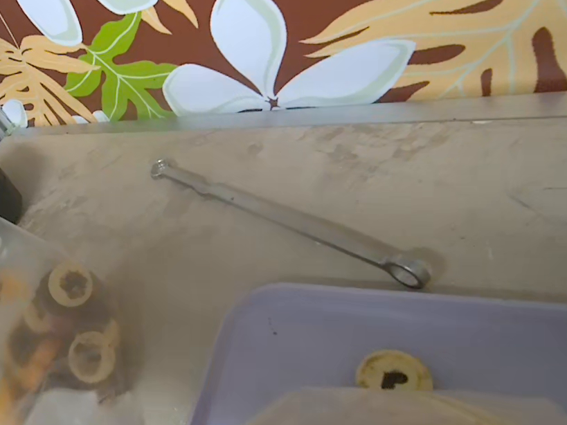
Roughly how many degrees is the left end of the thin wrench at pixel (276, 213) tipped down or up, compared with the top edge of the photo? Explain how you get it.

Ends: left (152, 165); right (432, 274)
Result: 21° up

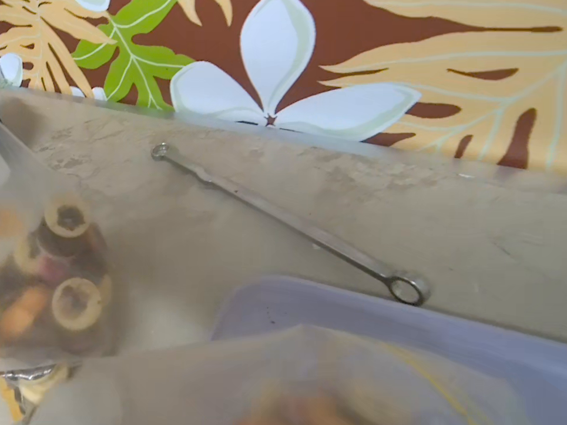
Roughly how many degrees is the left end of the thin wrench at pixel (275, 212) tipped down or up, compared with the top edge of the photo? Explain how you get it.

Ends: left (153, 146); right (429, 296)
Result: 29° up

